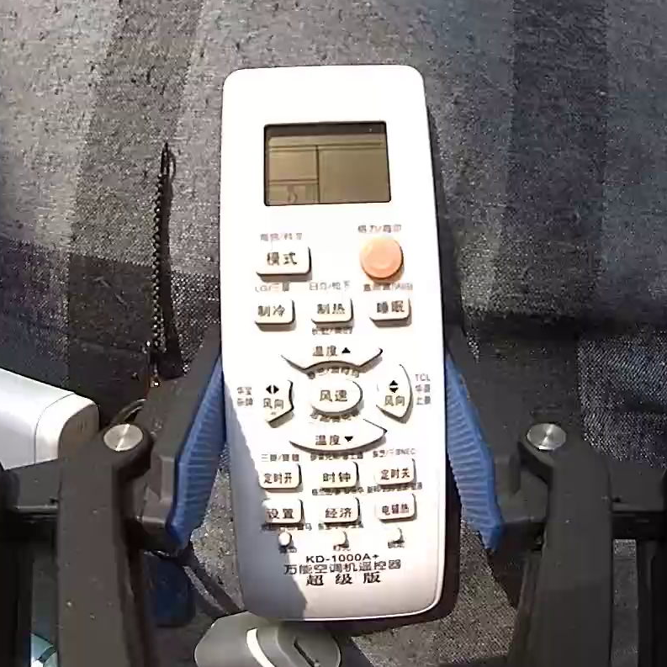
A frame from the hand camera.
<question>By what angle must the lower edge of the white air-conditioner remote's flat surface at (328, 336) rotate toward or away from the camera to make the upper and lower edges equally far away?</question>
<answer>turn it toward the camera by 2 deg</answer>
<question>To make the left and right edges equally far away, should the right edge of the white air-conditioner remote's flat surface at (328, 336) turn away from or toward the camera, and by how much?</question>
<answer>turn it away from the camera by 2 deg</answer>
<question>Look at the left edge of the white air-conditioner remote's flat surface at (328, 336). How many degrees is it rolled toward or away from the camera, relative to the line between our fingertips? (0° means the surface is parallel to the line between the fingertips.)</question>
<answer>away from the camera by 1 deg</answer>
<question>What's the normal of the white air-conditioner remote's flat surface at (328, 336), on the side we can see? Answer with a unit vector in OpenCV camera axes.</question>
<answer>x=-0.02, y=0.03, z=-1.00</answer>
